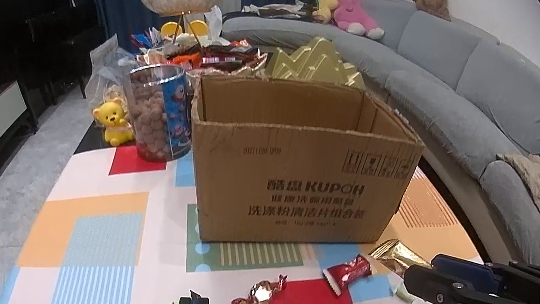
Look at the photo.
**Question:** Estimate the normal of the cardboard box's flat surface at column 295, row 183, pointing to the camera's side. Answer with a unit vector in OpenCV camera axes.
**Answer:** [0.13, 0.55, -0.83]

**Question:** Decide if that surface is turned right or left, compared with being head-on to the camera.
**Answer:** Right.

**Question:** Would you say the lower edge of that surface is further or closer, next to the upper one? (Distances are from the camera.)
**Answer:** Further.

